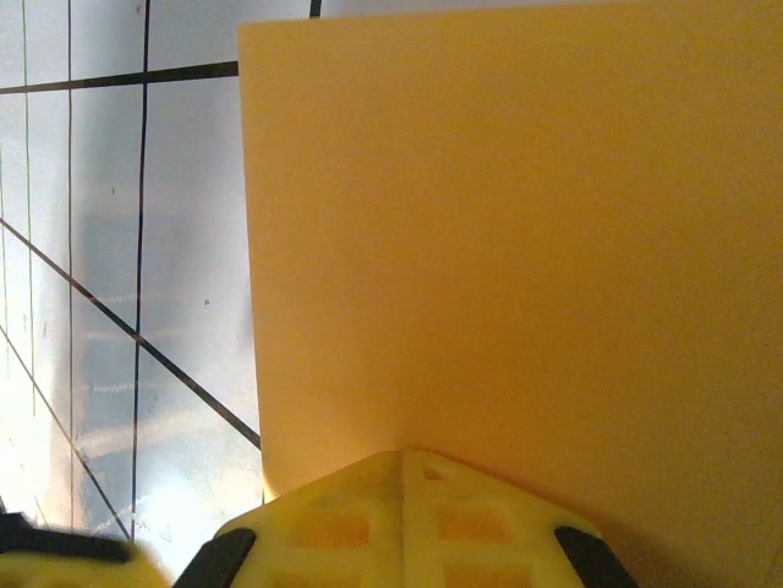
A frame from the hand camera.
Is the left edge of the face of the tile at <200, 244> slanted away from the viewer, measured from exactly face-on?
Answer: Yes.
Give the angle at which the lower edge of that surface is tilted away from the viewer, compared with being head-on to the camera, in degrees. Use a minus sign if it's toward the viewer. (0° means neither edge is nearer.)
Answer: 1
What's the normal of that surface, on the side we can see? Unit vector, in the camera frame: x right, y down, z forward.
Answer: x=-0.69, y=0.06, z=-0.73
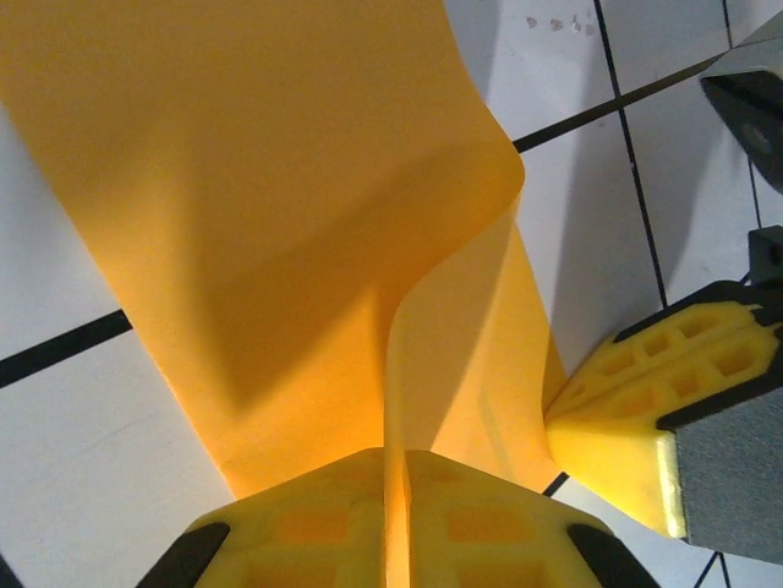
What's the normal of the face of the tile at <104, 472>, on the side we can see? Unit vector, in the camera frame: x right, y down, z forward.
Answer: x=0.57, y=0.01, z=-0.82
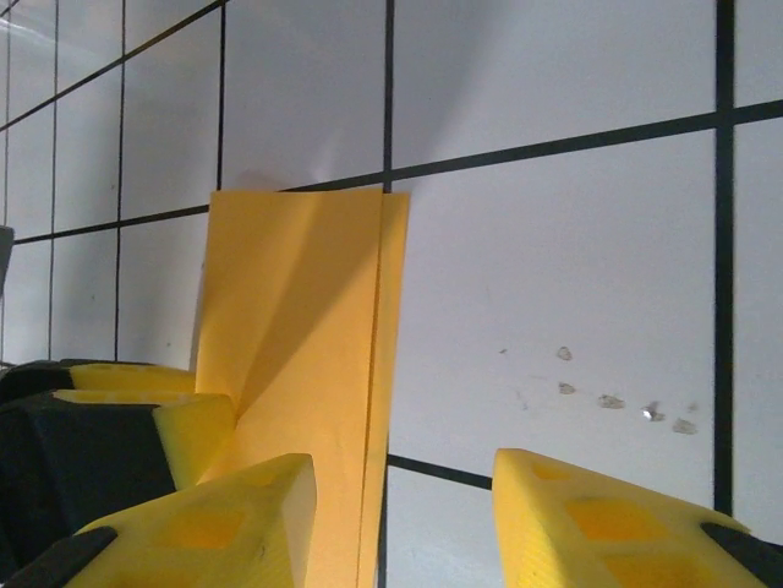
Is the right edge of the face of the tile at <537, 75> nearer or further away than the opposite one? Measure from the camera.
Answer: Nearer.
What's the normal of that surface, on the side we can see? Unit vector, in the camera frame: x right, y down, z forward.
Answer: x=-0.58, y=-0.03, z=-0.81
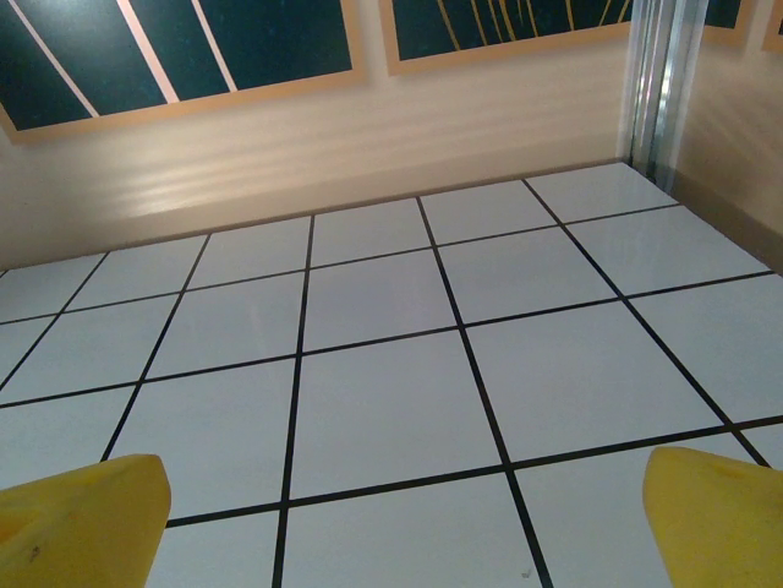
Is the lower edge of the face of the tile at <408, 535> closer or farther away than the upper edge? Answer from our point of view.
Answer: Closer.
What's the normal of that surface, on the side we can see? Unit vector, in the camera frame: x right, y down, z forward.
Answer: x=-0.14, y=-0.81, z=-0.56
